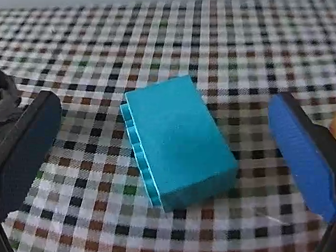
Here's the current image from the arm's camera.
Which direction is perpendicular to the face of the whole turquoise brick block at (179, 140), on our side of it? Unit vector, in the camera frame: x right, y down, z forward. (-0.07, -0.50, -0.87)
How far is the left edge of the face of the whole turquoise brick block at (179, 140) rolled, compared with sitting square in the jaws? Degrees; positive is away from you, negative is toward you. 5
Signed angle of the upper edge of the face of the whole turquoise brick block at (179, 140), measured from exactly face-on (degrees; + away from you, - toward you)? 27
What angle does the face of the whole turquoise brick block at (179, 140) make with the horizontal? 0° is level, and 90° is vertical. 2 deg.
